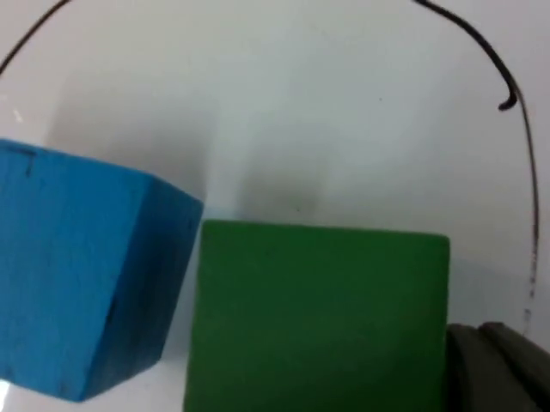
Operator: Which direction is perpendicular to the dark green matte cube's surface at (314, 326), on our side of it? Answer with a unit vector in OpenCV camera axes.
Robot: x=-0.06, y=-0.27, z=-0.96
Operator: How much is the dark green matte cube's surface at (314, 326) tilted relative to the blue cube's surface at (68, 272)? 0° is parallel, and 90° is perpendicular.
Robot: 7 deg
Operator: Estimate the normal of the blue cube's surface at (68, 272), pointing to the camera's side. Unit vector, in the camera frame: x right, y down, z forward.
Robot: x=-0.05, y=-0.15, z=-0.99
